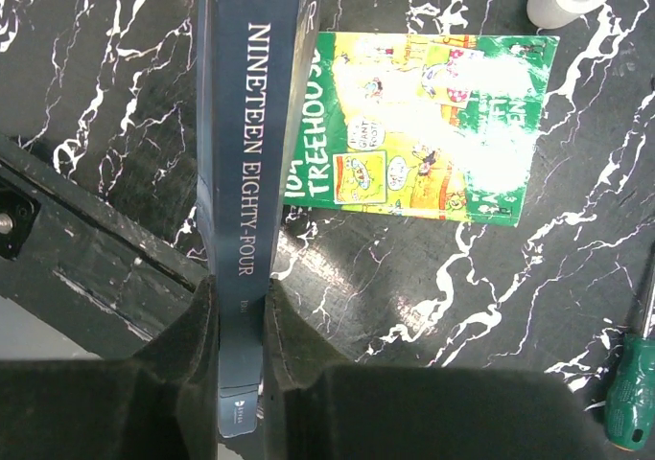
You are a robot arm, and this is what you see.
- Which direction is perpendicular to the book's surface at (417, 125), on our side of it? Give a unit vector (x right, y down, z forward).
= x=-0.02, y=0.19, z=-0.98
